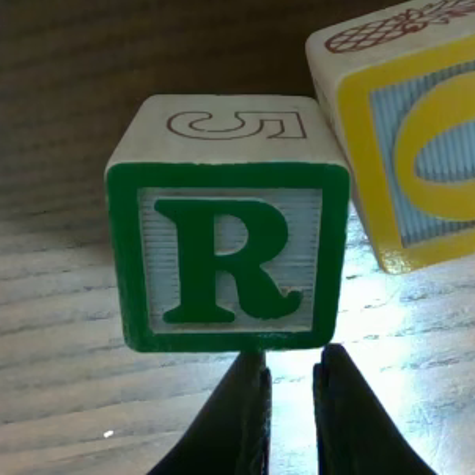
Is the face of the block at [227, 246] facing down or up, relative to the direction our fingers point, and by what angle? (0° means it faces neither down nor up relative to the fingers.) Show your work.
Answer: Normal (right, down, forward): x=-0.02, y=0.50, z=-0.86
Fingers: x=0.09, y=-0.52, z=0.85
Result: 1 degree up
